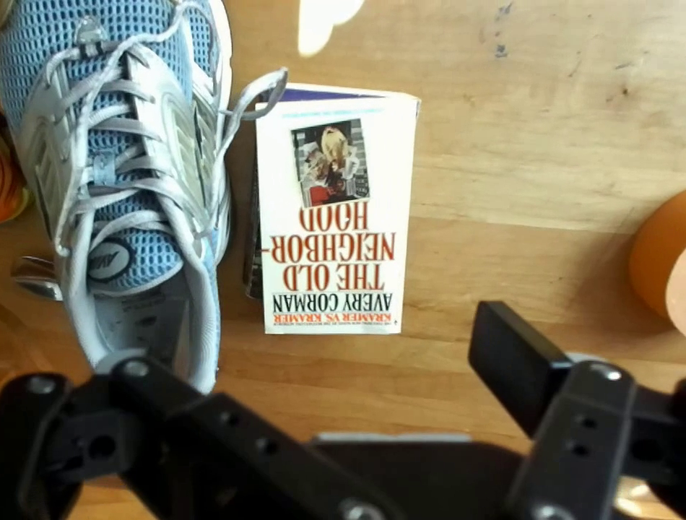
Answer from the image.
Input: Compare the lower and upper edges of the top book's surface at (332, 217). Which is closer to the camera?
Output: the upper edge
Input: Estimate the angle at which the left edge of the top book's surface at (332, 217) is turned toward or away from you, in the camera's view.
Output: 5° toward me
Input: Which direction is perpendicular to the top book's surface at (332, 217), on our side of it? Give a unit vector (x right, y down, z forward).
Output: [0.10, 0.40, -0.91]
